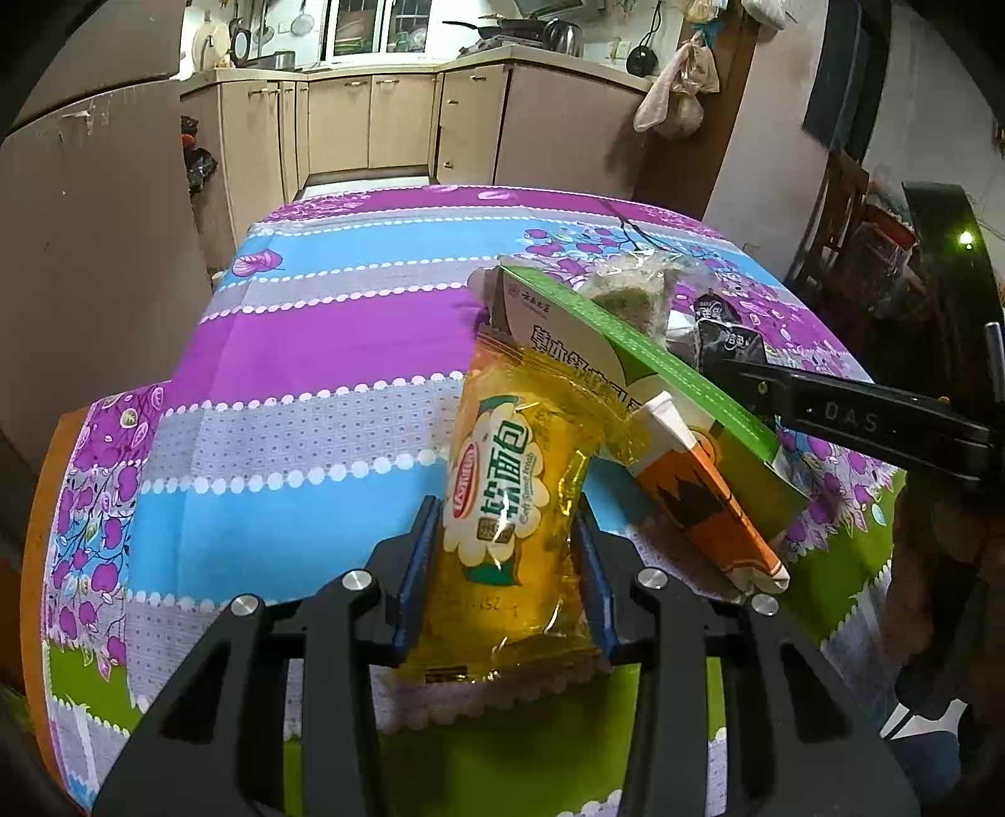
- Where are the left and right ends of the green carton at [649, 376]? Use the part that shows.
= [474, 270] and [810, 499]
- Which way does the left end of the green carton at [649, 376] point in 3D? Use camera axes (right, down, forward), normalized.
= x=-0.68, y=-0.56, z=0.47
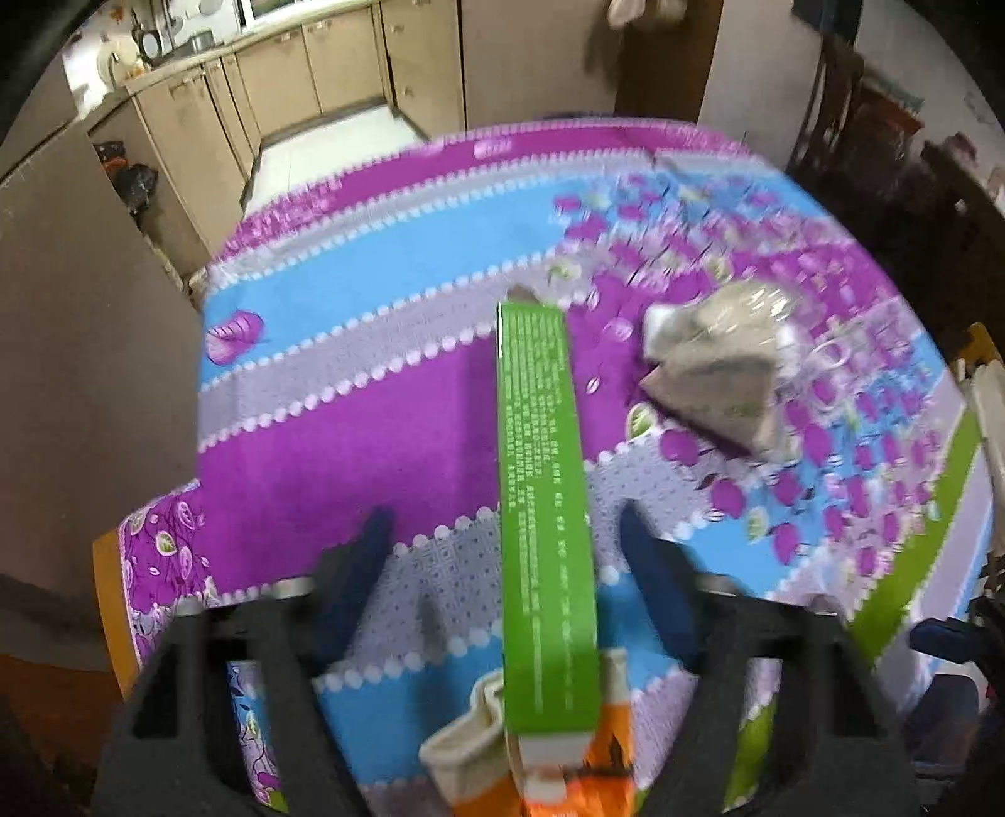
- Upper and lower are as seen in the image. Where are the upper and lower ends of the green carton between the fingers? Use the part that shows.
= [528, 300] and [556, 764]
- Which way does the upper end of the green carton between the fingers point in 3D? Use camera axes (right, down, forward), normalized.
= x=-0.02, y=-0.82, z=0.57
